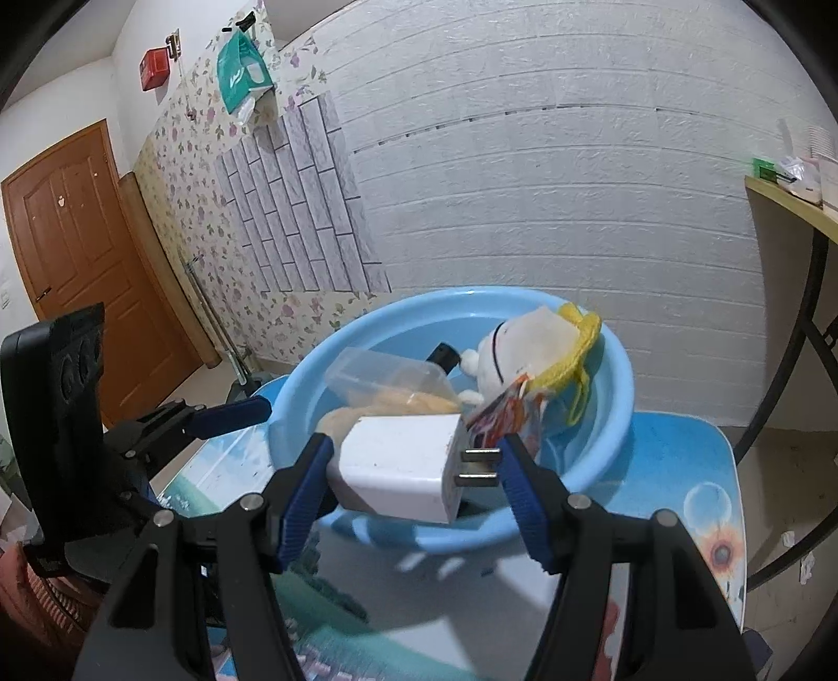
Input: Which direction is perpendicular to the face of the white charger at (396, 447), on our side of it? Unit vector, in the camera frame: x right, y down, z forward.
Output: x=-0.20, y=-0.80, z=-0.56
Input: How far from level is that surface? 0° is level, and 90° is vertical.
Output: 4 degrees.
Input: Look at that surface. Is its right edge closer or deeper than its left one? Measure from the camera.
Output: Closer.
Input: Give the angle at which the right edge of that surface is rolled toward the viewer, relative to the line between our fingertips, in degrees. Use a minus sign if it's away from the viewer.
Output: 12
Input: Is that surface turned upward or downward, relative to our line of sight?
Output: Up.
